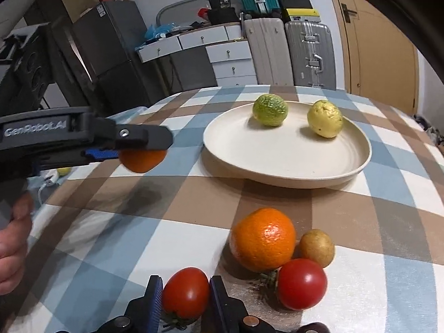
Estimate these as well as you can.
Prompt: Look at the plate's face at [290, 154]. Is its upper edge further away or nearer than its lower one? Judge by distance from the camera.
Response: further away

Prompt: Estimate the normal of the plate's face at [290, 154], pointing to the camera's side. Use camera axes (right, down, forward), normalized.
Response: (-0.19, -0.80, -0.57)

